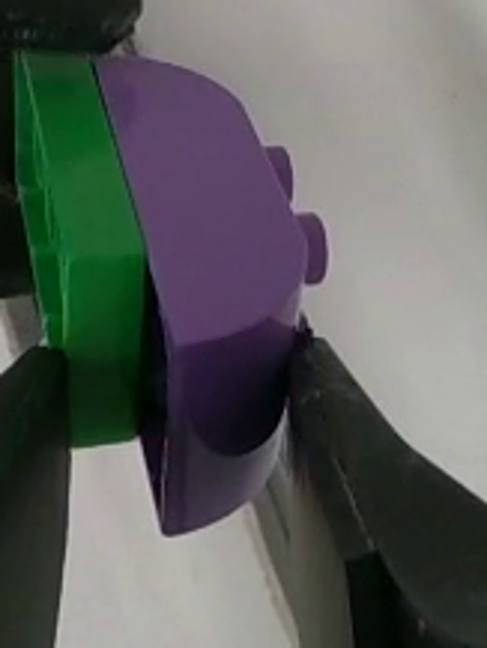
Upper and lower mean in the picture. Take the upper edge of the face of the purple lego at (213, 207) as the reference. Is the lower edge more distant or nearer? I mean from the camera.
Nearer
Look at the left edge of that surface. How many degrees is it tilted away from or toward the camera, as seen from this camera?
Toward by 4°
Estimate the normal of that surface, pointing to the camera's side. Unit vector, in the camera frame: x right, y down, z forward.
[0.06, -0.73, -0.68]
